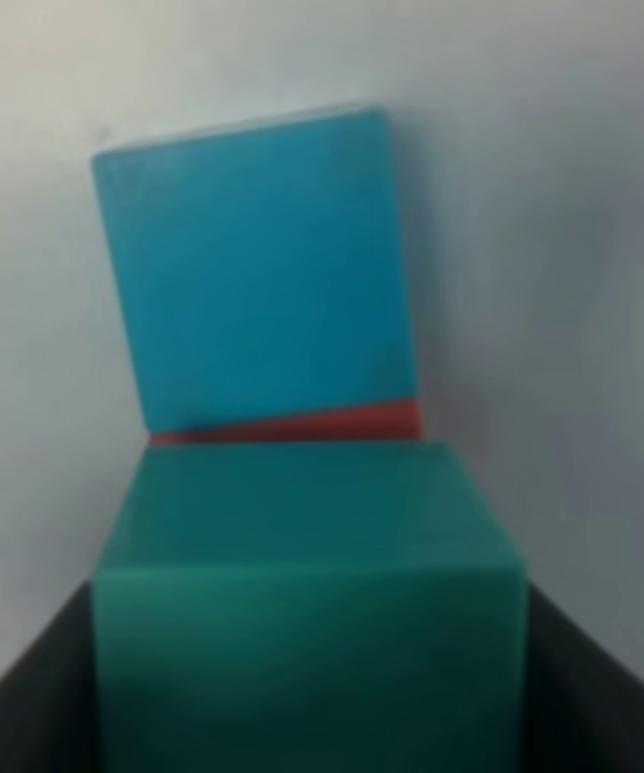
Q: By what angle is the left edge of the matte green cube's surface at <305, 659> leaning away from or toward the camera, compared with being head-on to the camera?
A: toward by 3°
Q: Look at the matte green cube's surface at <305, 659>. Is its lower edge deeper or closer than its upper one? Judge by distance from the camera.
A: deeper
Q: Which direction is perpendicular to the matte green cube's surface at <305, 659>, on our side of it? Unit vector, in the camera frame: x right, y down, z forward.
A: (0.07, 0.16, -0.99)
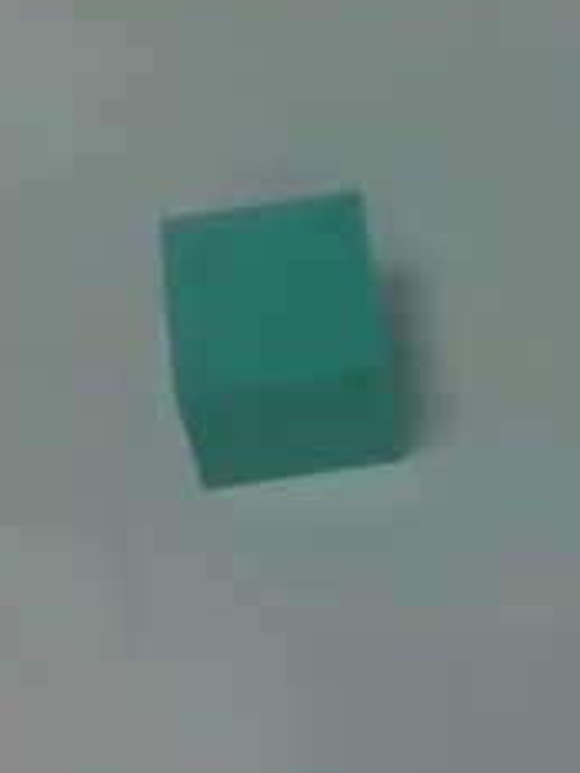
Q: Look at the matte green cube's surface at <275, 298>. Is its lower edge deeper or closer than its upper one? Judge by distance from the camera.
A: closer
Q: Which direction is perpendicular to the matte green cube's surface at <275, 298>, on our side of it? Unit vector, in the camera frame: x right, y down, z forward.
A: (-0.09, -0.52, -0.85)
